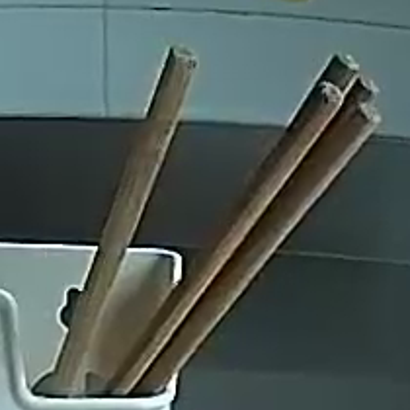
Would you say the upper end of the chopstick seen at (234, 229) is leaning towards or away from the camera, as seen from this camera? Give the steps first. Ends: upper (352, 62); lower (114, 397)
Axis, lower to upper (right, down, forward): [0.48, -0.70, -0.53]
Result: towards
